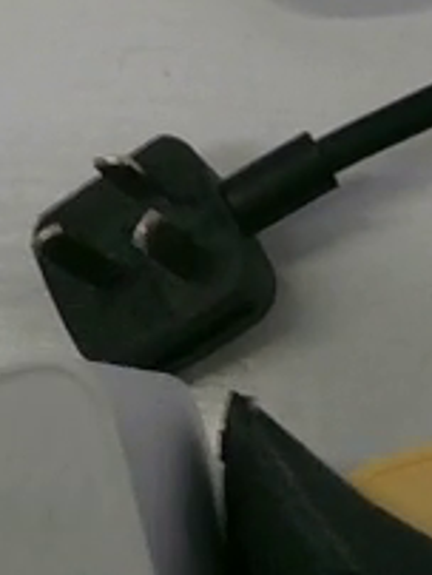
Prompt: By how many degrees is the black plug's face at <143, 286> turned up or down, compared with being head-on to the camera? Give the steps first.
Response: Normal (right, down, forward): (-0.17, -0.25, -0.95)
Result: Up by 15 deg.

